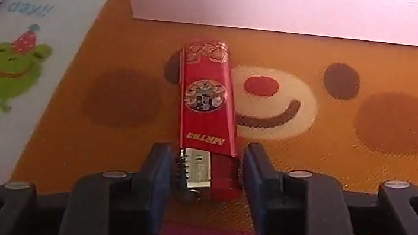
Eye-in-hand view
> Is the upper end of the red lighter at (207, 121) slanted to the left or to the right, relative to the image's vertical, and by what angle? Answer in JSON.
{"direction": "left", "degrees": 3}
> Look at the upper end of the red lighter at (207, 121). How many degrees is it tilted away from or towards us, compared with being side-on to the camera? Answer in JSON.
{"direction": "away", "degrees": 38}
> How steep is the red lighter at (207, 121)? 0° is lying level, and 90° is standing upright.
2°
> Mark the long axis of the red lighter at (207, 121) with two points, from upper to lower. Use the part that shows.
(204, 41) and (211, 201)
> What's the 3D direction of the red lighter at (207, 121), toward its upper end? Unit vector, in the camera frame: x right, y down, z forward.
x=-0.04, y=-0.80, z=0.60
